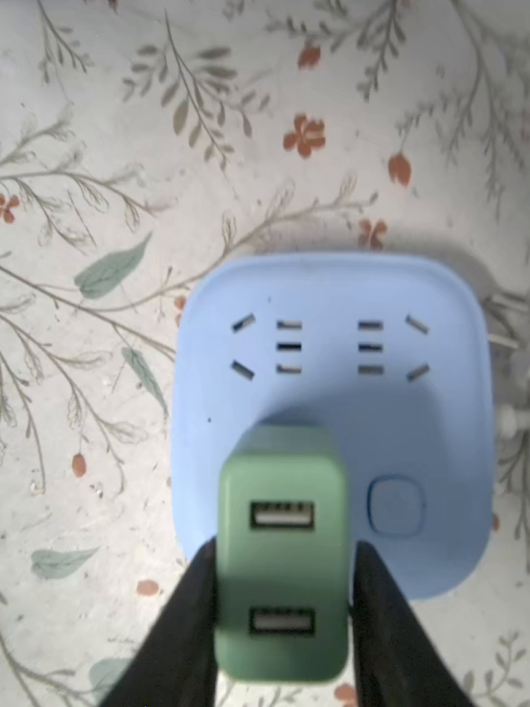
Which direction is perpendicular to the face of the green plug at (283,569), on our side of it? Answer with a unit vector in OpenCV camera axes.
x=-0.06, y=0.00, z=-1.00
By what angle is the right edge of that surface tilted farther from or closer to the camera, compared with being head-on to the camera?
Closer to the camera by 1 degree
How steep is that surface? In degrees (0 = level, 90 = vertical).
3 degrees
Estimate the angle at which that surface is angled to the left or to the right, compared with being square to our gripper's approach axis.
To the left by 1 degree
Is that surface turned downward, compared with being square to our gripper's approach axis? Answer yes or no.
No
